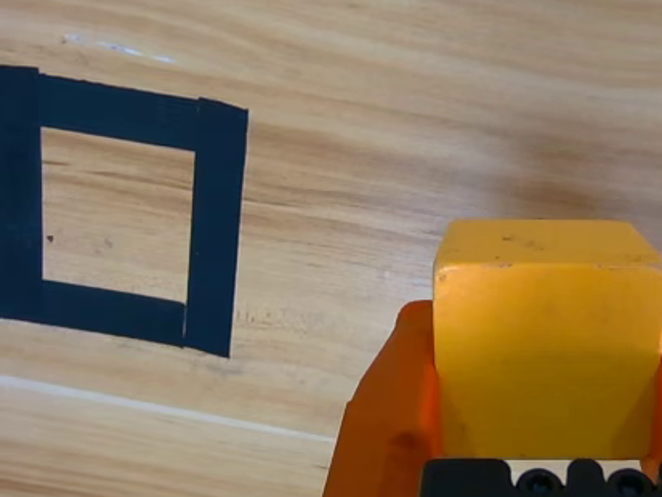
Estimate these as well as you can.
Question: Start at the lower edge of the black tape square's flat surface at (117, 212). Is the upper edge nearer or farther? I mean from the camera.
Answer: nearer

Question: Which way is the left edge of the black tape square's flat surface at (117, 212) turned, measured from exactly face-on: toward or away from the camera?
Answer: away

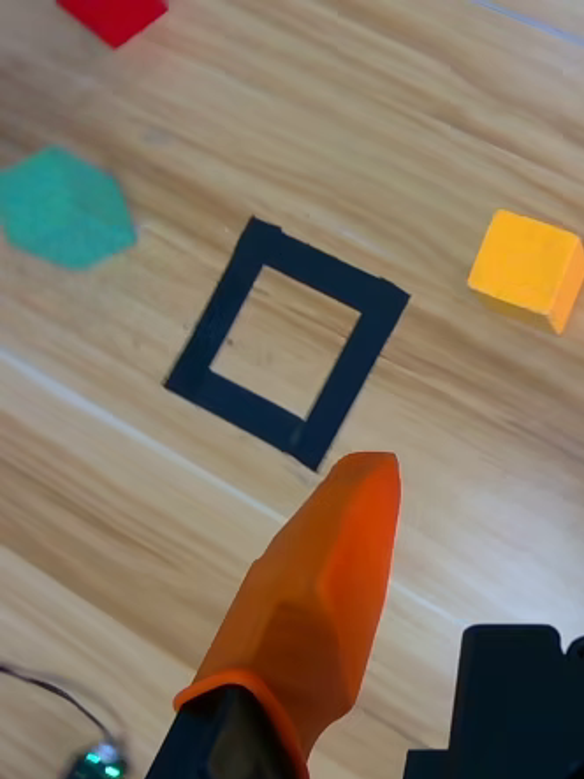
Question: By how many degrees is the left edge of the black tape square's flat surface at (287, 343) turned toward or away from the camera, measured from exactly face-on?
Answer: away by 30 deg

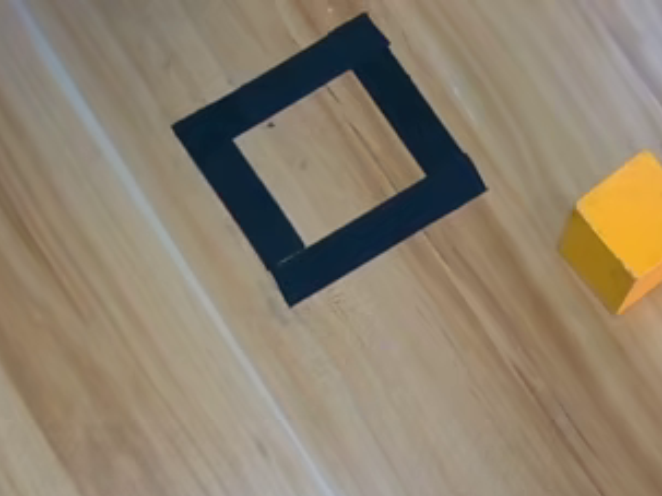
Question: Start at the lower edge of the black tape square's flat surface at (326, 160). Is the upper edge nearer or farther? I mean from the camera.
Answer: farther

